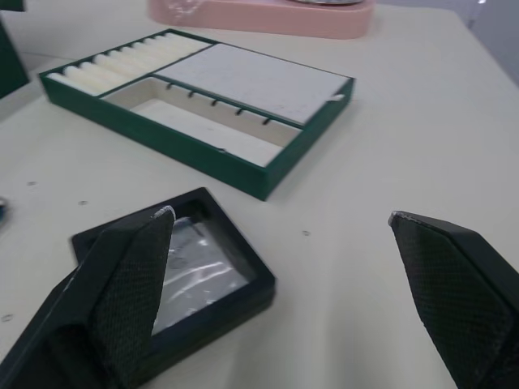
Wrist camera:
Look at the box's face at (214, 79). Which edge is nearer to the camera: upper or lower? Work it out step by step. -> Normal (right, down, forward): (0.03, -0.71, -0.71)
Result: lower
